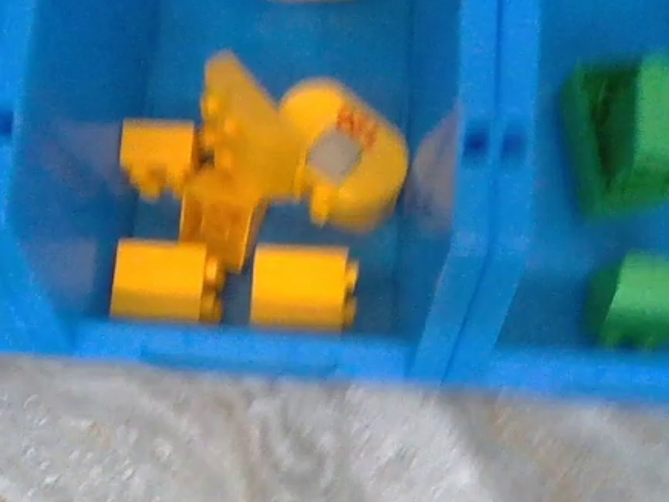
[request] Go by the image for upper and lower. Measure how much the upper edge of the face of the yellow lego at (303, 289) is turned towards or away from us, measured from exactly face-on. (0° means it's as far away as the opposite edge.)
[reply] Away from us by 12 degrees.
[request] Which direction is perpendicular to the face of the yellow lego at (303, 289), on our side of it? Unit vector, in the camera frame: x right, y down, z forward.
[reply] [0.02, -0.27, -0.96]
